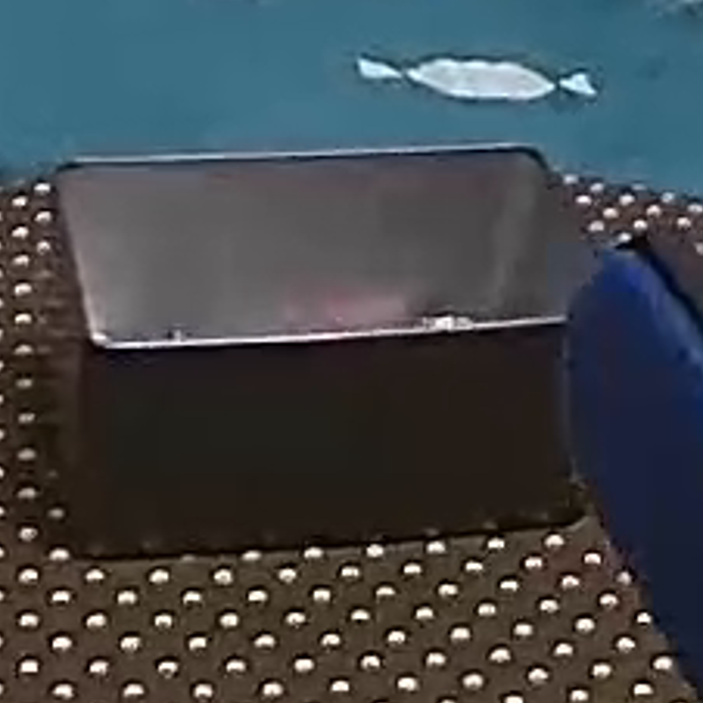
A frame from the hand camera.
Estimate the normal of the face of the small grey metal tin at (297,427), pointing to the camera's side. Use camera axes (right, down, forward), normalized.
(0.23, 0.55, -0.80)
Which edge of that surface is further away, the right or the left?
right
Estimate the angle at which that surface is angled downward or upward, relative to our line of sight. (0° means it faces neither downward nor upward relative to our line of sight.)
37° down
